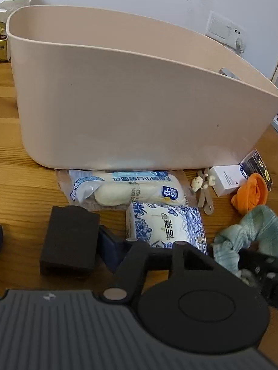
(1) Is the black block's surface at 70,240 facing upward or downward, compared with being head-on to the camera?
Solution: Up
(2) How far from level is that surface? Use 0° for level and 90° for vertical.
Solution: 4 degrees
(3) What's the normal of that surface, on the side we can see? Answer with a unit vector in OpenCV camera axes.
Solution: x=0.27, y=-0.61, z=-0.74
